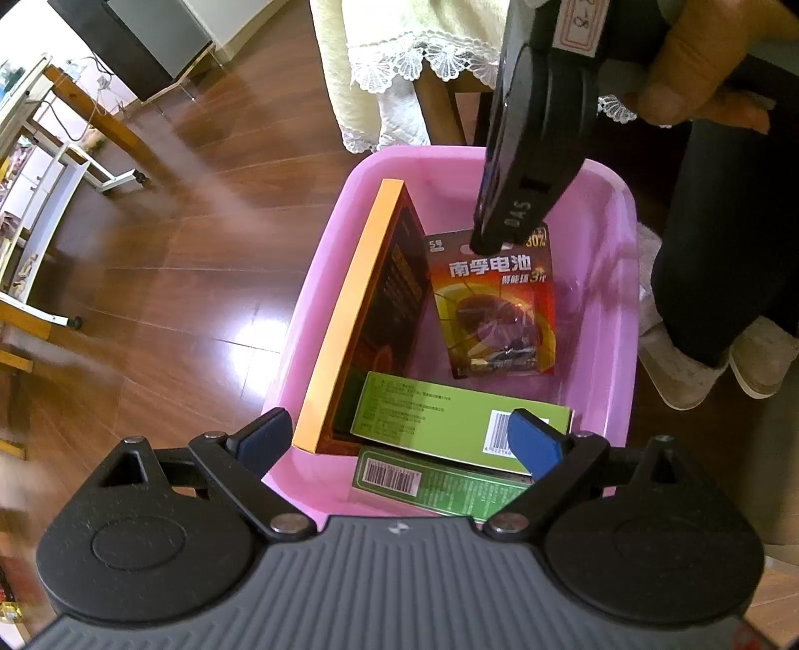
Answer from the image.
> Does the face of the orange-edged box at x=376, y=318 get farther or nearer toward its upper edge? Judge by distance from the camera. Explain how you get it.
Normal (right, down, forward): [0.91, 0.16, -0.37]
Result: nearer
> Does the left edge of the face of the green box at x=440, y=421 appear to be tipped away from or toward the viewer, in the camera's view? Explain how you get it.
Normal (right, down, forward): [-0.28, -0.37, -0.89]
Result: away from the viewer
